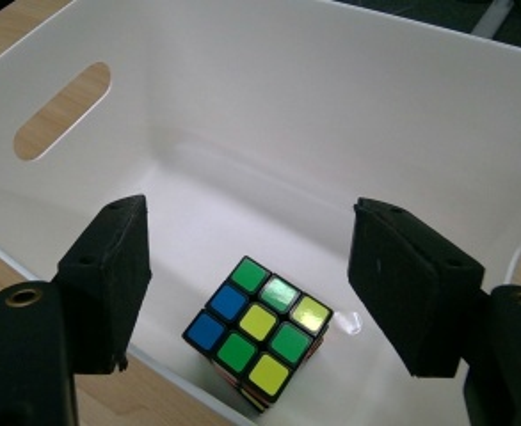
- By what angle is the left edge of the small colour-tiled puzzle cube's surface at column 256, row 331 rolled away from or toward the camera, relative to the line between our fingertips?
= 7 degrees away
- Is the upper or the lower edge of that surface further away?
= upper
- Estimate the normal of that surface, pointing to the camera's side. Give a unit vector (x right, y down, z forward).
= (-0.02, -0.48, -0.87)
